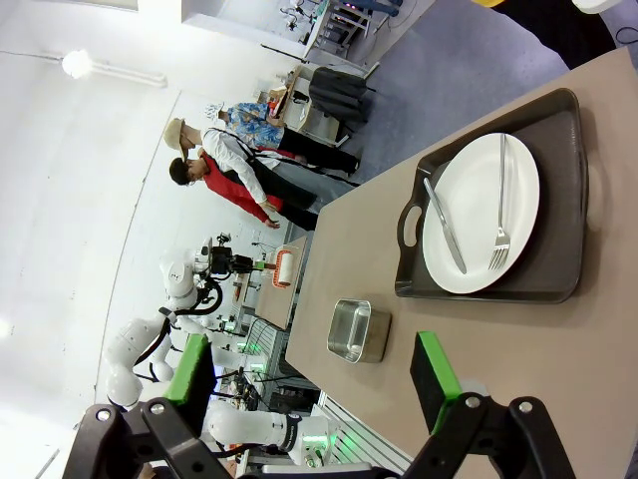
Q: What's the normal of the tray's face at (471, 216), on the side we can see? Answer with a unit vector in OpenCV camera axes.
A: (-0.88, -0.29, -0.38)
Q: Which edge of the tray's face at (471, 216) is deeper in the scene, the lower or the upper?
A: The upper edge.
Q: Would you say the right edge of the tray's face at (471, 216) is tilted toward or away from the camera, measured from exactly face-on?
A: Toward the camera.
